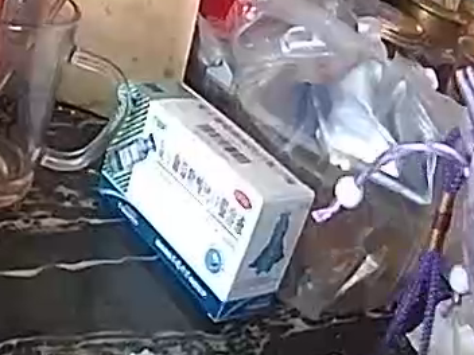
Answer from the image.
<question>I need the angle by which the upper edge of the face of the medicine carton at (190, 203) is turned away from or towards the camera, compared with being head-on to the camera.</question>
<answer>8° towards</answer>
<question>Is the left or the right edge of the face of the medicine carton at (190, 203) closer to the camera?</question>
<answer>right</answer>
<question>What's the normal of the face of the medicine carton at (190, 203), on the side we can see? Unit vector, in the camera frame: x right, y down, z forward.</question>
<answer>[-0.71, 0.07, -0.70]</answer>
